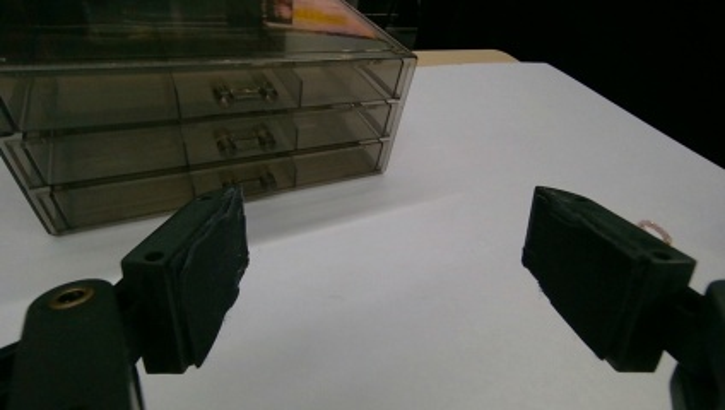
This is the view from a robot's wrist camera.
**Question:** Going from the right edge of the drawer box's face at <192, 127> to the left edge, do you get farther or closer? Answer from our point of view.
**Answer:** closer

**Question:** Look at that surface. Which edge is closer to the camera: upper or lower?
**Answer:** upper

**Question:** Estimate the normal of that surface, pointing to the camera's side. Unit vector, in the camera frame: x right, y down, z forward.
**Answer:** x=0.45, y=0.66, z=-0.60

